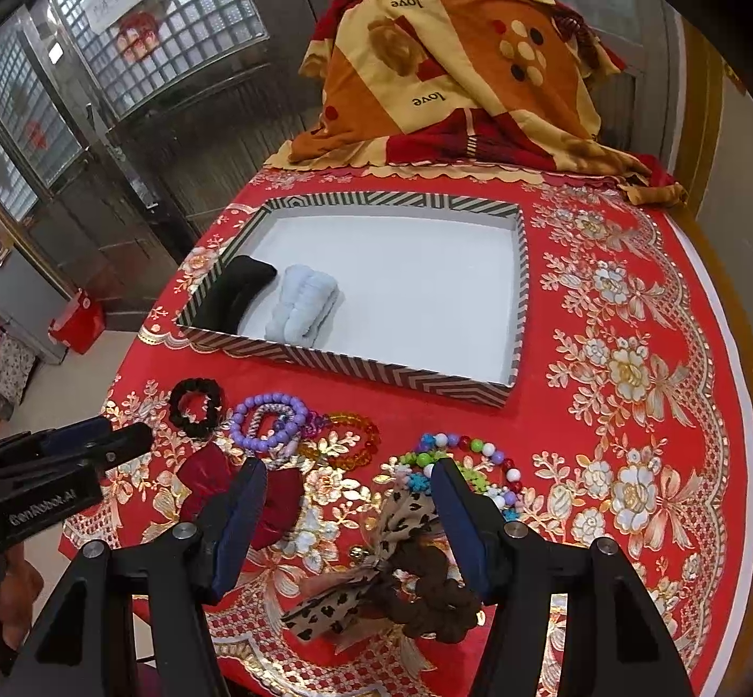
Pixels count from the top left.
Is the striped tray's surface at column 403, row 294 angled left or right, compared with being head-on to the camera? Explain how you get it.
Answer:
Normal (right, down, forward): [-0.17, -0.55, -0.82]
Result: left
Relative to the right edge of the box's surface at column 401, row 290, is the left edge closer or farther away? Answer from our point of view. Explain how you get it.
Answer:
Normal (right, down, forward): [-0.17, -0.55, -0.82]
Result: farther away
